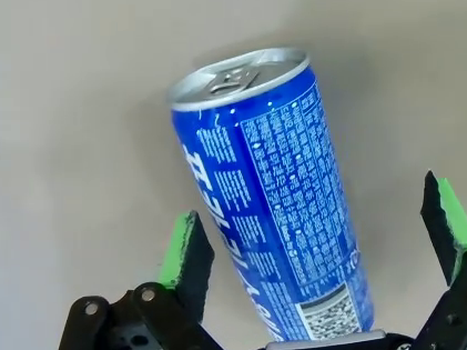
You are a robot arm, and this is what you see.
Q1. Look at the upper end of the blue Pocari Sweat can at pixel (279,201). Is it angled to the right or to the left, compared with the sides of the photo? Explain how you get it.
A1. Ends: upper (235,56); lower (328,344)
Result: To the left

